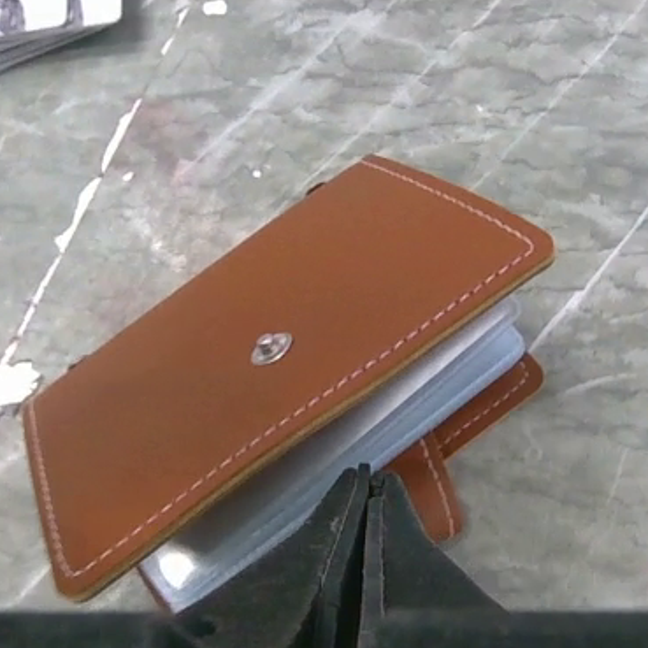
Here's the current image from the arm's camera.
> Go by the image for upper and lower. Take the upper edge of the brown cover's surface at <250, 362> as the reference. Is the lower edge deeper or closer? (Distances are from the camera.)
Closer.
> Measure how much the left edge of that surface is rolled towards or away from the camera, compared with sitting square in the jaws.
21 degrees away from the camera.
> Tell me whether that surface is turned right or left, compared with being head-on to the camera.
Left.
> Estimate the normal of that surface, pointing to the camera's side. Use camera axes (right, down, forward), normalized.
(-0.41, -0.72, -0.55)
